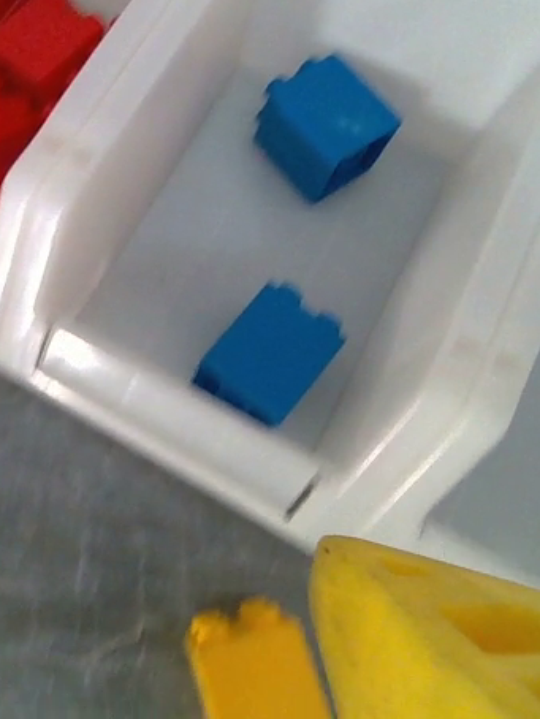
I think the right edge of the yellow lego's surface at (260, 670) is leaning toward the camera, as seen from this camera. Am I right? no
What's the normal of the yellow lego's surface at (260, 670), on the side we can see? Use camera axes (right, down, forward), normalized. (0.20, -0.32, -0.93)
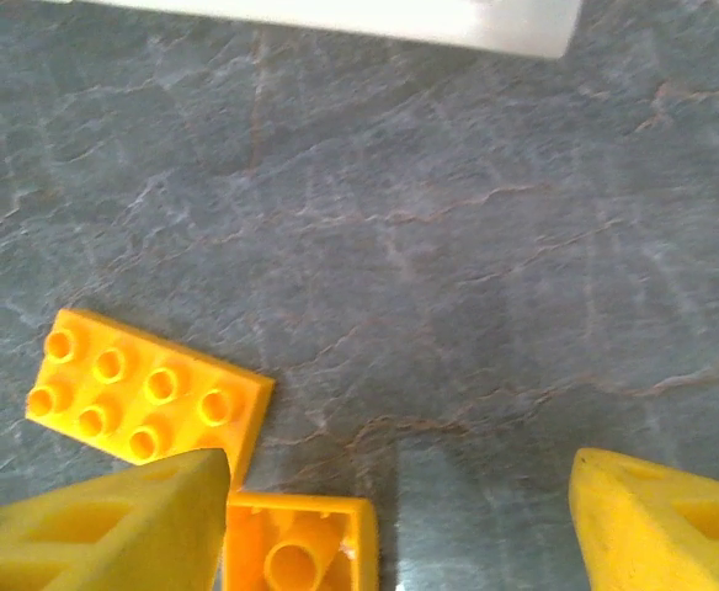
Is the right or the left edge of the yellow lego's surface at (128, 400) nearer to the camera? the right edge
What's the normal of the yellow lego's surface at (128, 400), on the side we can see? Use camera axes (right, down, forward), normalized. (-0.26, -0.08, -0.96)
